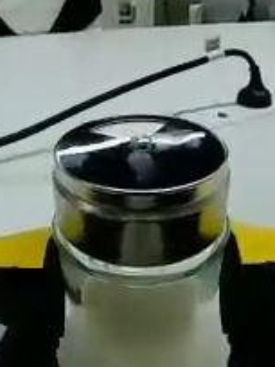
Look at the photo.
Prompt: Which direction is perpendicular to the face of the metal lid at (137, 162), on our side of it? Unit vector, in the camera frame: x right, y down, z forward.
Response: (0.03, -0.78, -0.62)

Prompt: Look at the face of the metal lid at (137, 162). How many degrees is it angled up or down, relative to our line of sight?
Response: Up by 54 degrees

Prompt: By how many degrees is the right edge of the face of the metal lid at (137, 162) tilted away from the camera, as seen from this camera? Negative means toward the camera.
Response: 3

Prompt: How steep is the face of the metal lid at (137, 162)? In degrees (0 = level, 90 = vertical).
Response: 8 degrees

